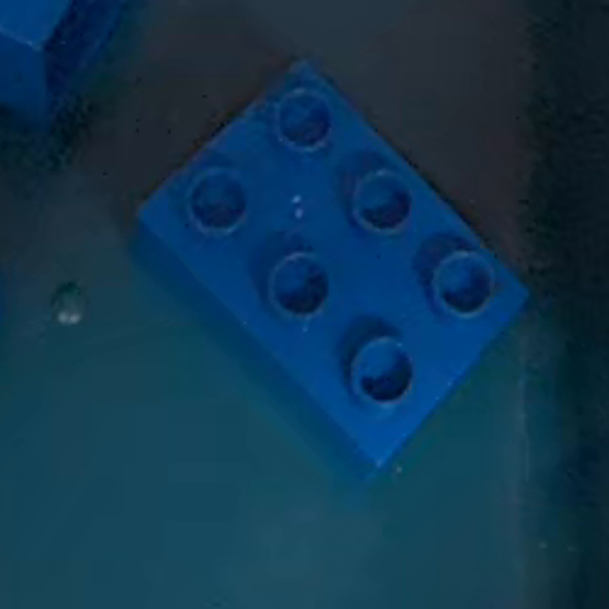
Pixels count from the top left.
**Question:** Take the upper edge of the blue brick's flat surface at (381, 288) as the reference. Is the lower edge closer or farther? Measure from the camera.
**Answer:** closer

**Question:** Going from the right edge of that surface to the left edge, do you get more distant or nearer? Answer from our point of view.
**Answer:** nearer

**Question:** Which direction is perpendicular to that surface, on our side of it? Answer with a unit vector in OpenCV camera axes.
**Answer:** (0.11, -0.23, -0.97)

